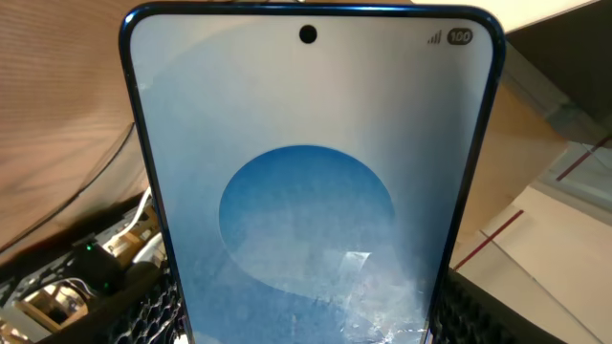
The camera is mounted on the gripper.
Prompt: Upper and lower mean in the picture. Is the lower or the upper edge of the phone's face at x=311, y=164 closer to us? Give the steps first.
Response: Normal (right, down, forward): (-0.04, 0.38, -0.92)
Result: the upper edge

